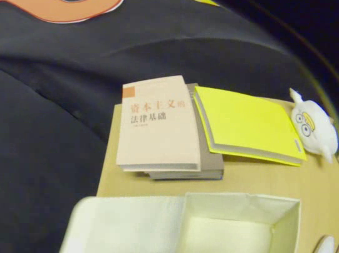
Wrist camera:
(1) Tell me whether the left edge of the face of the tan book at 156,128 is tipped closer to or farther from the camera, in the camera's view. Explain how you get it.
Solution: Normal (right, down, forward): (-0.23, -0.60, -0.77)
Result: Farther from the camera.
